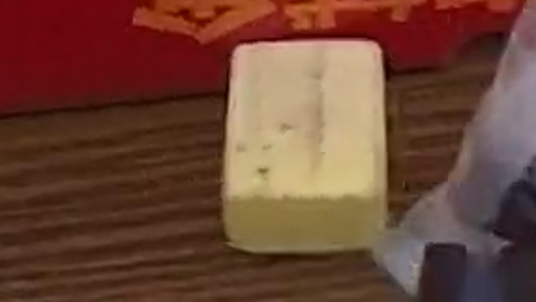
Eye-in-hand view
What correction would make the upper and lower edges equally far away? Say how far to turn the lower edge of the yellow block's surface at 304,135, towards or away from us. Turn it away from us by 45 degrees.
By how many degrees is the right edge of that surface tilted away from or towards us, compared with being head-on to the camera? Towards us by 2 degrees.
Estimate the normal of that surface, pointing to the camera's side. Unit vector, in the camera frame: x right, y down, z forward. [-0.04, -0.69, -0.72]
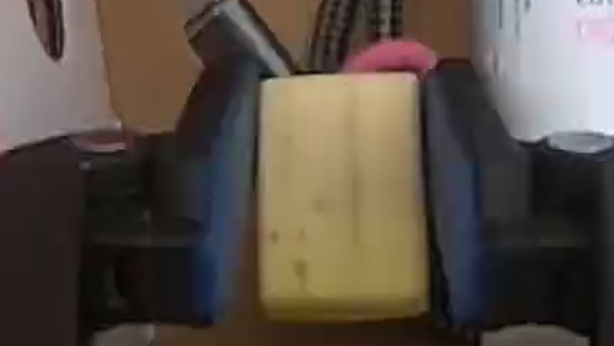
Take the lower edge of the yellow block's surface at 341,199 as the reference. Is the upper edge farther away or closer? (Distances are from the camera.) Farther away.
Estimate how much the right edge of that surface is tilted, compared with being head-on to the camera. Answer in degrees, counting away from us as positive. -9
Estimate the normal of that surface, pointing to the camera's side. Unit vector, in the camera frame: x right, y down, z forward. [-0.18, -0.30, -0.94]
